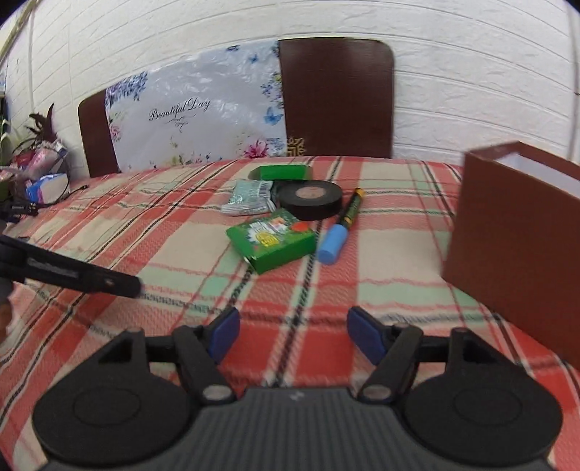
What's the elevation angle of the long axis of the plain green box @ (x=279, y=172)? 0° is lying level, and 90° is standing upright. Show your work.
Ends: right (x=312, y=172); left (x=247, y=174)
Axis, left to right (right, down, forward): (0.97, 0.03, -0.23)
Up: (-0.07, -0.84, -0.53)
Result: 1°.
